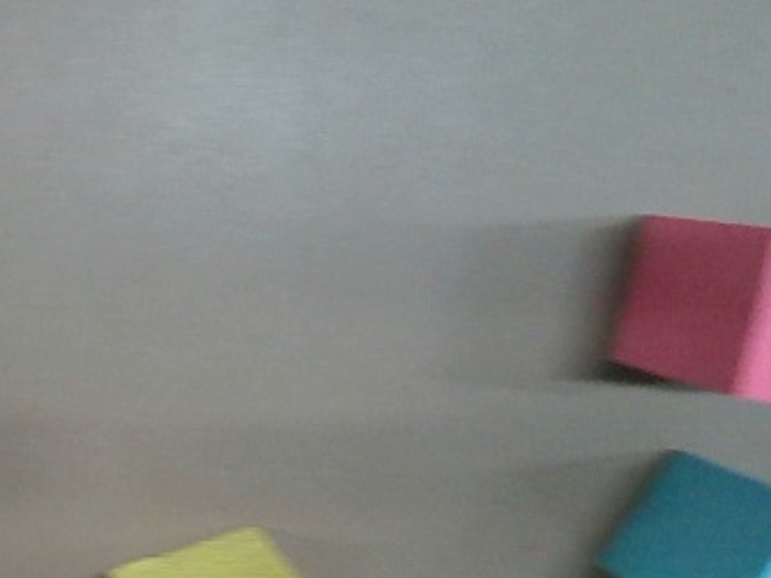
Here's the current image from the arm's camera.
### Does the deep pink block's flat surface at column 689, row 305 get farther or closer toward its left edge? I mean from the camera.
farther

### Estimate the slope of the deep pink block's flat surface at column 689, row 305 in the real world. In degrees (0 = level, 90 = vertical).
90 degrees

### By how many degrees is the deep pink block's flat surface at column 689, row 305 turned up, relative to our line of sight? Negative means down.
12

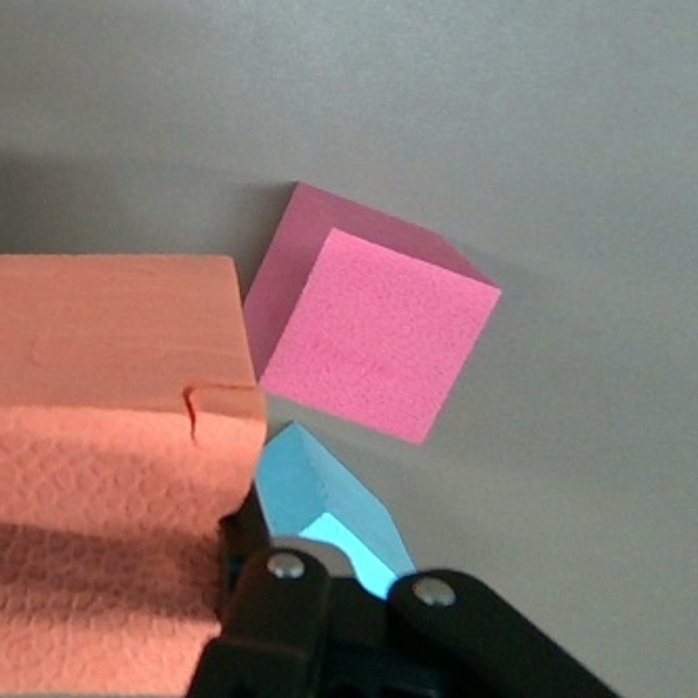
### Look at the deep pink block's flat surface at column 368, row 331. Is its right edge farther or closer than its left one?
farther

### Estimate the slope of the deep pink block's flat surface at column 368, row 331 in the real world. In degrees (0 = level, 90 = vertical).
0 degrees

